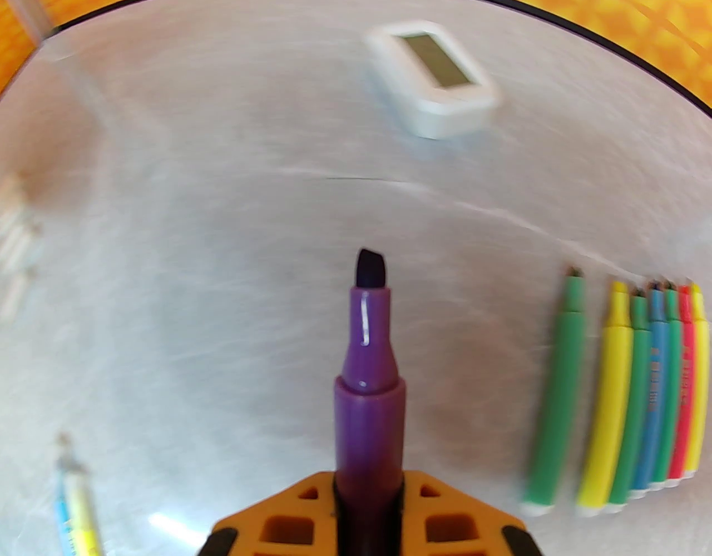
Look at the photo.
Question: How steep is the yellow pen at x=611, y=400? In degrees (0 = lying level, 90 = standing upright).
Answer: 2 degrees

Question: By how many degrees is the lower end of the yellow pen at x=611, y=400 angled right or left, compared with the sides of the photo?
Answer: 7 degrees left

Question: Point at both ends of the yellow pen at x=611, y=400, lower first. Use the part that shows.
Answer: x=586, y=516 and x=617, y=281

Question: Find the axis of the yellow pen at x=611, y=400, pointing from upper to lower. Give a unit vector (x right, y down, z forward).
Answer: [-0.22, 0.92, -0.32]

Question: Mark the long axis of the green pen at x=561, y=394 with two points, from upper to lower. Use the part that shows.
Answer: x=572, y=268 and x=532, y=516

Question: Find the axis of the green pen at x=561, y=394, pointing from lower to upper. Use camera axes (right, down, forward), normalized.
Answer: [0.22, -0.93, 0.29]

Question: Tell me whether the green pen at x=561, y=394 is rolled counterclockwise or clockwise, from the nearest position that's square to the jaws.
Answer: Clockwise

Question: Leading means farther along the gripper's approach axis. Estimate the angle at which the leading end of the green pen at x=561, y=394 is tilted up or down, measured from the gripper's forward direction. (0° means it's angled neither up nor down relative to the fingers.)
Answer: 48 degrees up

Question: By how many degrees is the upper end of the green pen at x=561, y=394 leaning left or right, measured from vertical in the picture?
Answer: 9 degrees right

